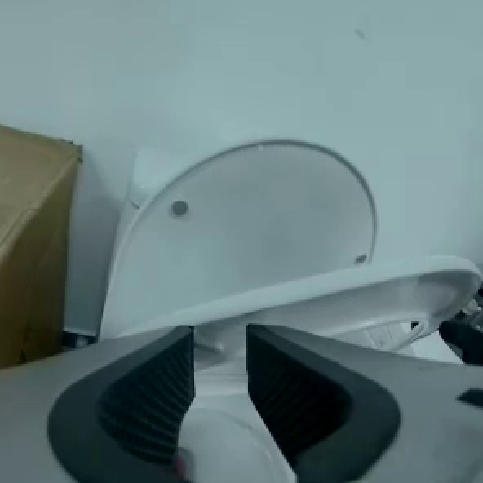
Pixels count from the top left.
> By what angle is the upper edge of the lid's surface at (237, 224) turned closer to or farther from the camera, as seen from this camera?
closer to the camera by 29°
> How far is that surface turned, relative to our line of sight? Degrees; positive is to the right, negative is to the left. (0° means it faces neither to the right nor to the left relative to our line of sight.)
21
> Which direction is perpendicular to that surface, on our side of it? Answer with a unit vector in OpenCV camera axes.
(0.33, 0.52, -0.79)
